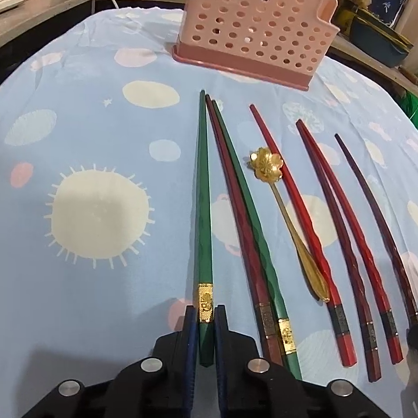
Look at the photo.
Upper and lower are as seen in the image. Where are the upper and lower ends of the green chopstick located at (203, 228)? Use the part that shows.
(201, 90) and (206, 366)
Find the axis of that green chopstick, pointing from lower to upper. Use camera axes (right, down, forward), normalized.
[-0.02, -0.79, 0.62]
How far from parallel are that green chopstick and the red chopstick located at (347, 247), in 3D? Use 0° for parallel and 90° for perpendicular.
3 degrees.
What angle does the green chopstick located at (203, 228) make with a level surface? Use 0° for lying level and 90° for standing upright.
2 degrees.
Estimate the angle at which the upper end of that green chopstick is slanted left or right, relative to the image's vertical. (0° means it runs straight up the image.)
1 degree left.
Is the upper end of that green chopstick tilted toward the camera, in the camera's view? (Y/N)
N
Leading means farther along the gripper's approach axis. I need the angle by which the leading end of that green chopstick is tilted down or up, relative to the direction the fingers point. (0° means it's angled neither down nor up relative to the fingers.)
44 degrees up.
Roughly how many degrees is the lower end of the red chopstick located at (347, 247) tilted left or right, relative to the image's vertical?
16 degrees right.
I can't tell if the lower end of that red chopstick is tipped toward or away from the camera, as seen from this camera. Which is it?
Toward.
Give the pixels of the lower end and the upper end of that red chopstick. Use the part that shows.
(374, 381) and (297, 120)
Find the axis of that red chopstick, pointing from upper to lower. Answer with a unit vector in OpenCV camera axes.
[0.06, 0.81, -0.58]
